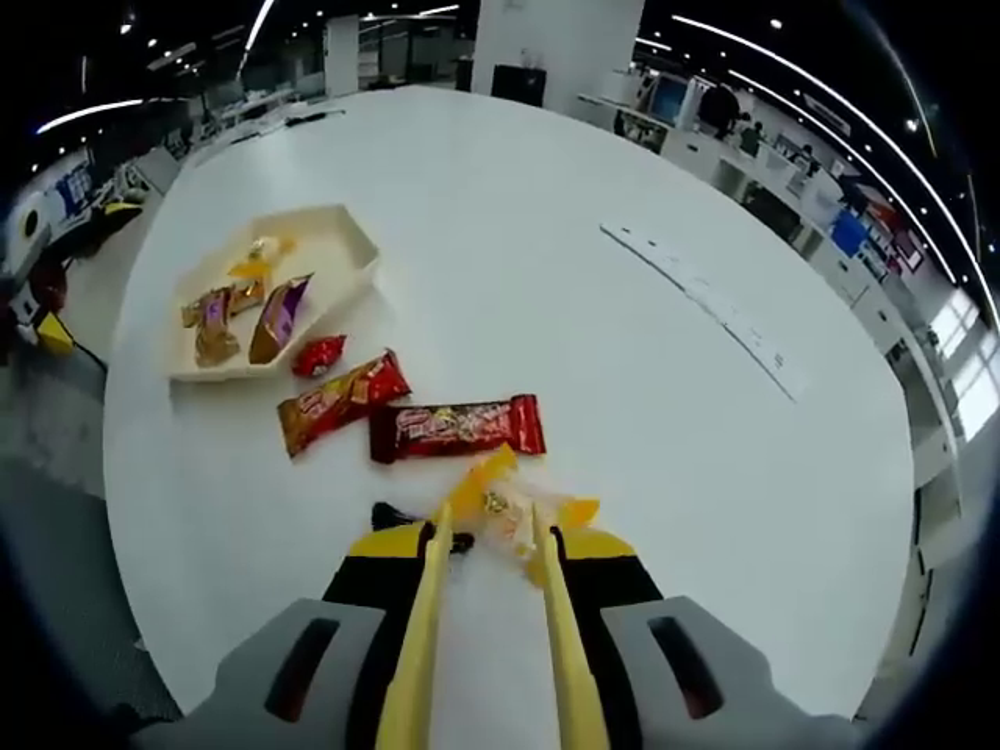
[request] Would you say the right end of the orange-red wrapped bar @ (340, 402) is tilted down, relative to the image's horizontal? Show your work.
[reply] Ends: right (402, 371); left (278, 434)
Result: no
